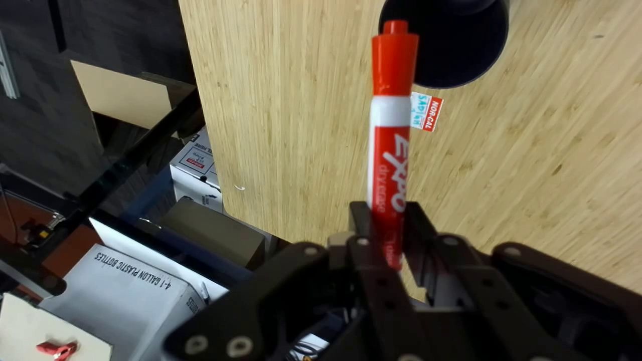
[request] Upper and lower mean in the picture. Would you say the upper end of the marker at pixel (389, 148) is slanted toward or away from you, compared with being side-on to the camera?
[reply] toward me
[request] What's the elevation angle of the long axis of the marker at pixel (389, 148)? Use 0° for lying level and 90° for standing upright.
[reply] 30 degrees
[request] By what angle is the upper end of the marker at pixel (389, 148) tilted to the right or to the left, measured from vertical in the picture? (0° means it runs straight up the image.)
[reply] to the right by 1 degree
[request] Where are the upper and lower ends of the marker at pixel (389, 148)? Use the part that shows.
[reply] (390, 20) and (387, 269)
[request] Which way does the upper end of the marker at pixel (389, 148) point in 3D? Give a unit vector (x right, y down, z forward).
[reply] (-0.03, -0.97, -0.25)
